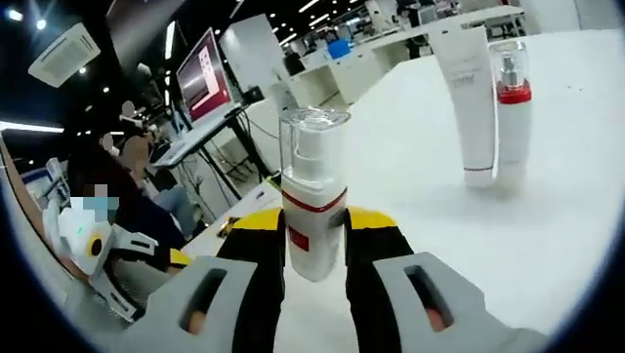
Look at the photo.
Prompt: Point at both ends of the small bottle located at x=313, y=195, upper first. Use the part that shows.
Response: x=314, y=107 and x=313, y=281

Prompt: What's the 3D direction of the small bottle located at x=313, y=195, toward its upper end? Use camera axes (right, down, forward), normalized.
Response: x=0.00, y=-0.87, z=-0.49

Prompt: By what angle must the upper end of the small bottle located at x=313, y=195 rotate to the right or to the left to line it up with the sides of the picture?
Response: 0°

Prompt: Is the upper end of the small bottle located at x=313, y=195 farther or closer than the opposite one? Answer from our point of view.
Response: Closer

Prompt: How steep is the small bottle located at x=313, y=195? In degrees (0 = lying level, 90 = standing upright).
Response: 64°

